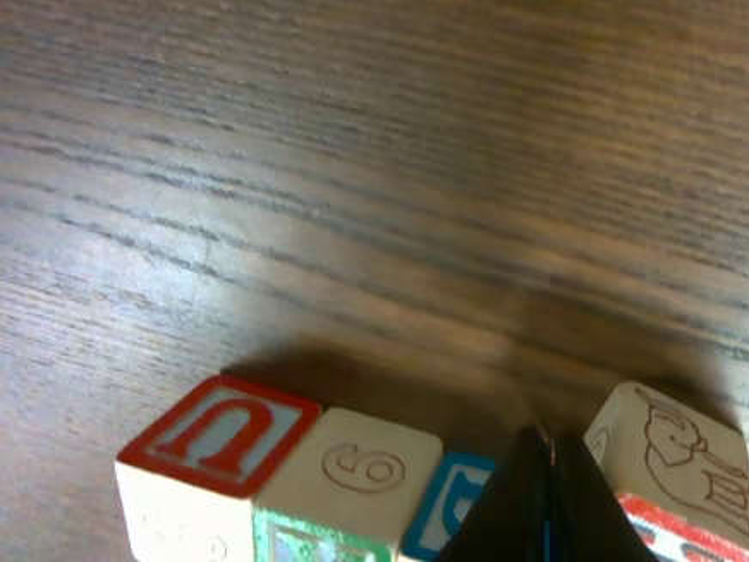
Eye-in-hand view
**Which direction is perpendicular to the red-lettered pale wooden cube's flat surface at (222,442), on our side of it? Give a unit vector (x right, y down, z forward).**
[0.05, -0.86, -0.51]

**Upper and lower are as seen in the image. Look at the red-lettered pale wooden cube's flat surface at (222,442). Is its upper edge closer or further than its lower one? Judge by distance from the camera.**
Further

